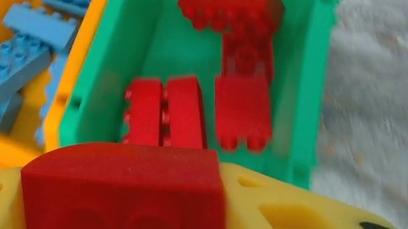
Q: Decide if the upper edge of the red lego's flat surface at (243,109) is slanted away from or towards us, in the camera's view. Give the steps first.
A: Normal (right, down, forward): (-0.08, -0.19, -0.98)
Result: away
